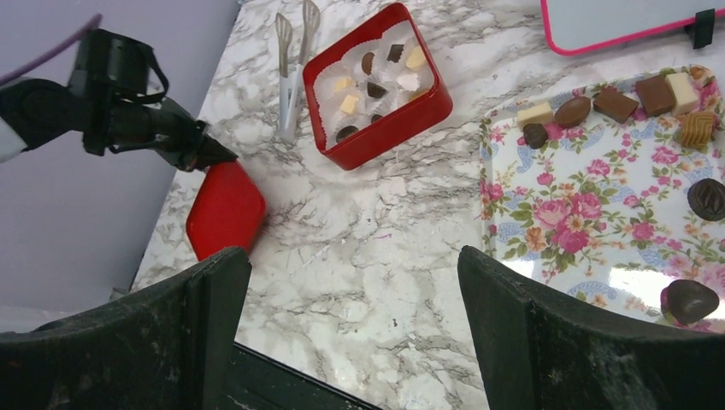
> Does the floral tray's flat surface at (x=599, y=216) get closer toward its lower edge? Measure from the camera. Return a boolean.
true
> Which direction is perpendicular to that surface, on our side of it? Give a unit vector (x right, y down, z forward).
[-0.51, -0.32, -0.79]
